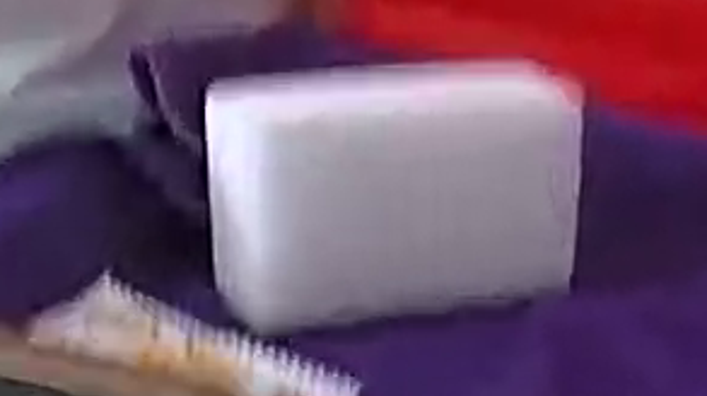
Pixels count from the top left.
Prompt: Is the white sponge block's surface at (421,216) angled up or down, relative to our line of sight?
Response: down

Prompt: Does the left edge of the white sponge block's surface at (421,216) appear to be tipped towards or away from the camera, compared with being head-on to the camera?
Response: towards

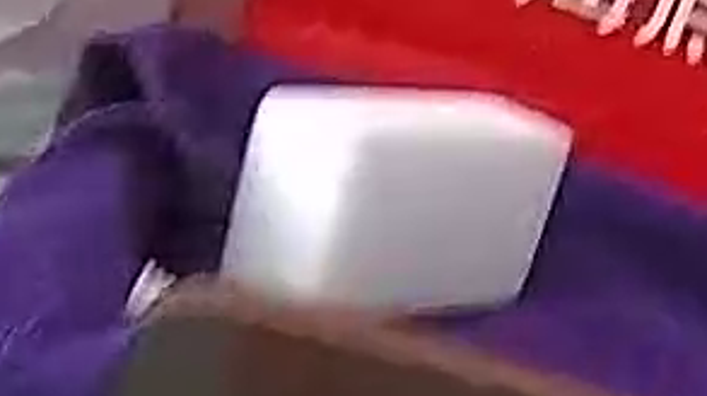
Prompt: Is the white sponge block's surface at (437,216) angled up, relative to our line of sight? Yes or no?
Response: no

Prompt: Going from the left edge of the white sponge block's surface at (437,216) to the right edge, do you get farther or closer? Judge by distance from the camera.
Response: farther

